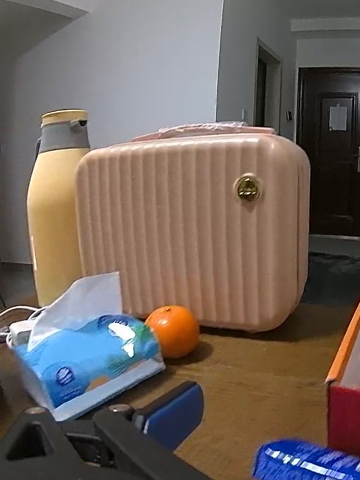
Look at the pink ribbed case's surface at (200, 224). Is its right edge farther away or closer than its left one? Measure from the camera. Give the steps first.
Normal (right, down, forward): (-0.46, 0.20, -0.87)
Result: Closer

